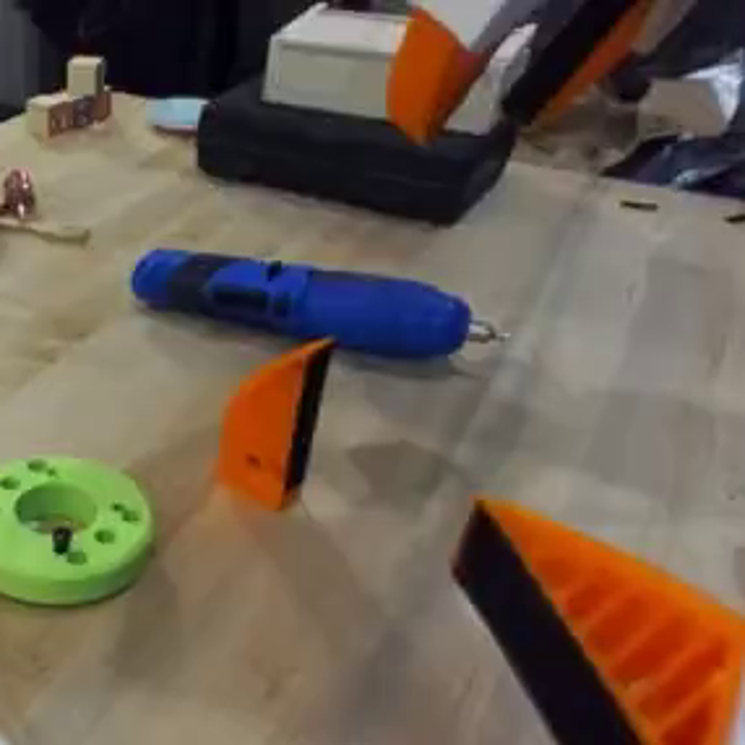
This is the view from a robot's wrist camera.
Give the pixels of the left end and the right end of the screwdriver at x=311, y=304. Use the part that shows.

x=133, y=274 and x=506, y=337

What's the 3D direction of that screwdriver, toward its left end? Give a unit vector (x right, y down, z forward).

(-0.97, -0.22, 0.12)

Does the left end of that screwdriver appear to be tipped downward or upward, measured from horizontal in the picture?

up

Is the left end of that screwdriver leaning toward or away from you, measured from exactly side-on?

away

